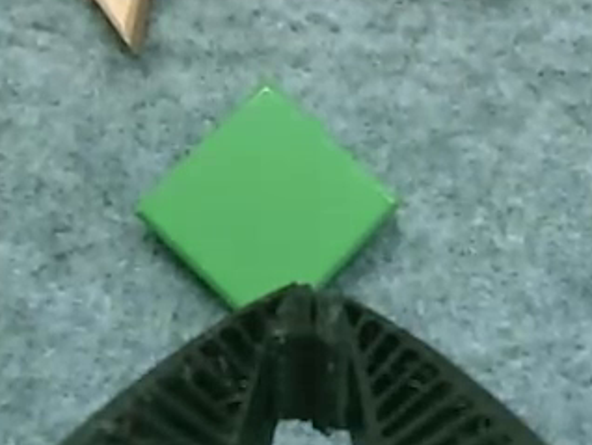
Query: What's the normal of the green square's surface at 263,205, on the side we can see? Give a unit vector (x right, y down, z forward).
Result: x=-0.04, y=-0.10, z=-0.99
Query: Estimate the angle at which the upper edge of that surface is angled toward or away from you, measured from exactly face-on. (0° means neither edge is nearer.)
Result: 7 deg away
